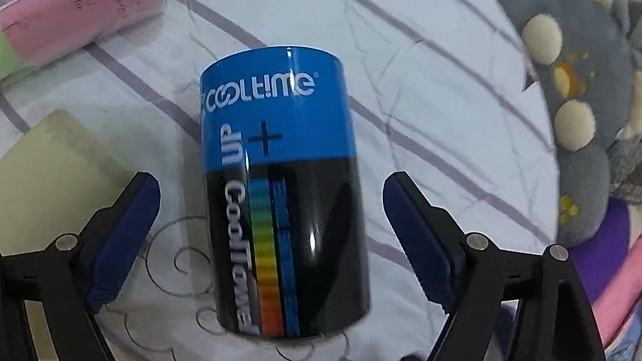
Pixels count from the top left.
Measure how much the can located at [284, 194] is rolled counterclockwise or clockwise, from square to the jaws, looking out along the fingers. 5 degrees counterclockwise
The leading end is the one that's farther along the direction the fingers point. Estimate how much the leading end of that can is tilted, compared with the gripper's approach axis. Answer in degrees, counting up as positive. 56
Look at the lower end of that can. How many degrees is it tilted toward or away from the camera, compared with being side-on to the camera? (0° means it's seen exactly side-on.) 0 degrees
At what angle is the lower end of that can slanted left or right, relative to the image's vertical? 4 degrees right
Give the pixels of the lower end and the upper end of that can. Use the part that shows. [295, 339] and [272, 47]
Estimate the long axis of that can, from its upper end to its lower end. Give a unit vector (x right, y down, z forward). [0.10, 0.99, -0.03]
